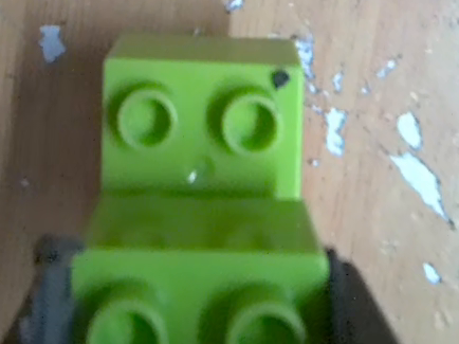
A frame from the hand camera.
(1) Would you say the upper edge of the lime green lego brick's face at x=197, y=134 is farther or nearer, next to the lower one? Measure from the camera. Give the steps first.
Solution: Normal (right, down, forward): [0.06, 0.27, -0.96]
Result: Nearer
